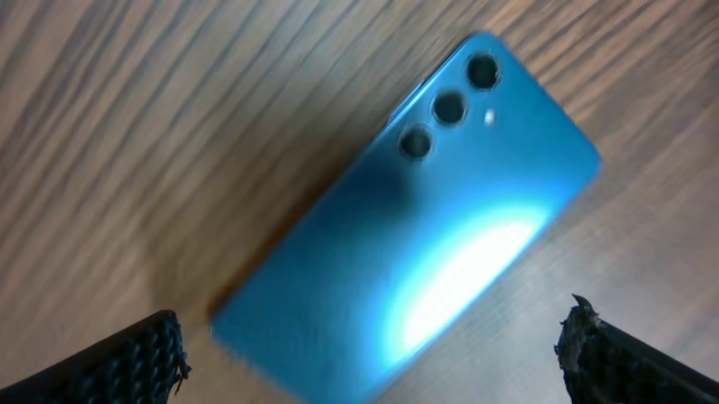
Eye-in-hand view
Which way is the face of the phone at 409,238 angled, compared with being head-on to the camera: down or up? Down.
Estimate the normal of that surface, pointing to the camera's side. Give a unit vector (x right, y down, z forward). [0.07, 0.23, -0.97]
